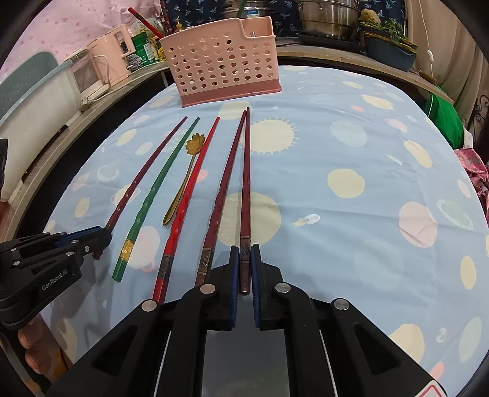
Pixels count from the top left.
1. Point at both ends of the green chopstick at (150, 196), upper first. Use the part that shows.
(199, 117) and (116, 281)
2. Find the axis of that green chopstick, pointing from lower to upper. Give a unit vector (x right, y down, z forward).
(0.17, -0.80, 0.58)
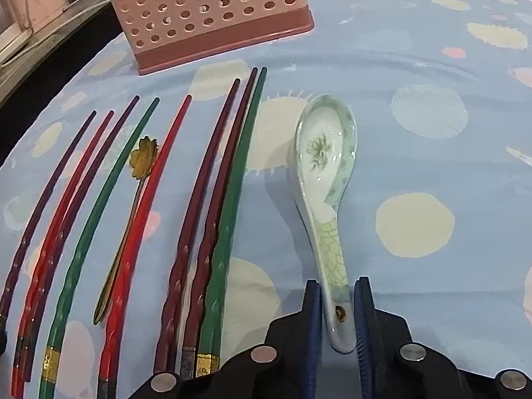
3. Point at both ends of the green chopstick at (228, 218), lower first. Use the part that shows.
(208, 372) and (264, 67)
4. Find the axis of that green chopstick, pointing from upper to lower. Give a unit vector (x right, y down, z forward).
(-0.10, 0.80, -0.59)
